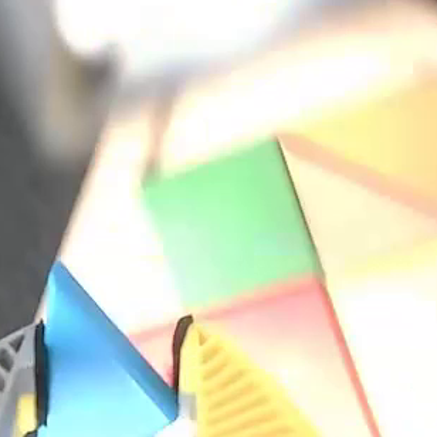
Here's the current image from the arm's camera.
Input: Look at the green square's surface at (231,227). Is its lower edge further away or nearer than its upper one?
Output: further away
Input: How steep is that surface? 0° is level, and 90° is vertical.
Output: 5°
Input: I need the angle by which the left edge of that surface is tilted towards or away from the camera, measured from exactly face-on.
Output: away from the camera by 1°
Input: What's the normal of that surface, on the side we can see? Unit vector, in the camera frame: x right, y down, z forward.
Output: (-0.04, 0.15, -0.99)
